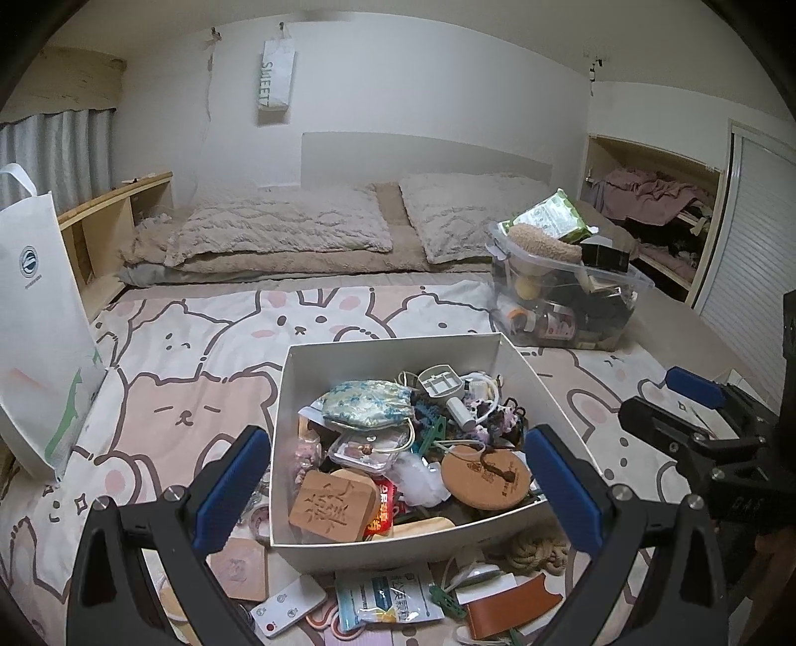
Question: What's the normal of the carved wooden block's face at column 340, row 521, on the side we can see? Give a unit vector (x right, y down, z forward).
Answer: x=-0.21, y=-0.73, z=-0.65

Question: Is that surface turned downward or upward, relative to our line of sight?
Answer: upward

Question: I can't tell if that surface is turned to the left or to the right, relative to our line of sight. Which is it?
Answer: to the left

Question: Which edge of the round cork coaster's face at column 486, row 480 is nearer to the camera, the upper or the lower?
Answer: the lower edge

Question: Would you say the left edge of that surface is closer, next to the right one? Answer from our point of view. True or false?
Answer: true

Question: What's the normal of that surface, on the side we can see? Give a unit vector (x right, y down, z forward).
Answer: x=0.09, y=-0.94, z=-0.34

